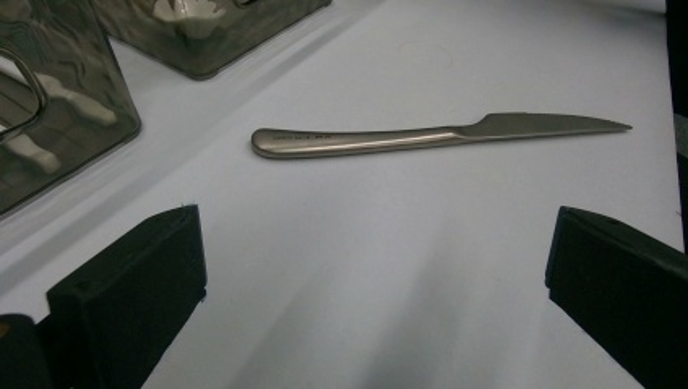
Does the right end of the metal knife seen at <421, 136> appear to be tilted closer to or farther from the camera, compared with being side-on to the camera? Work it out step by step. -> Ends: right <630, 118>; left <253, 151>
Axis, left to right (right, down, forward): x=0.97, y=-0.12, z=0.22
Result: Farther.
